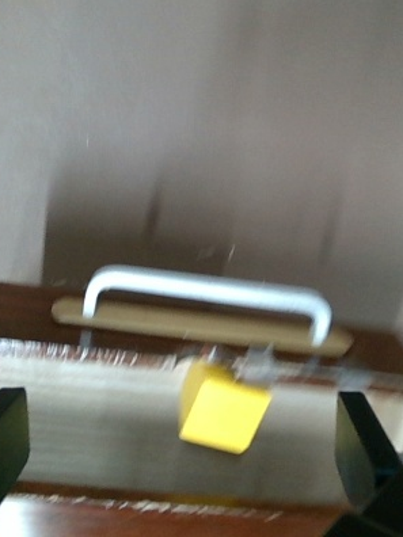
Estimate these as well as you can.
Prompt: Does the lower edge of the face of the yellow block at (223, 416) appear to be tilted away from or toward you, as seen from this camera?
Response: away

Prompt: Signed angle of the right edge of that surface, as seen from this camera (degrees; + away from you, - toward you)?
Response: 3

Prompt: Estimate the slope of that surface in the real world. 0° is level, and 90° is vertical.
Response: 2 degrees

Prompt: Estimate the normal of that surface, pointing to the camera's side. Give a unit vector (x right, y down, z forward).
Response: x=0.01, y=0.41, z=-0.91

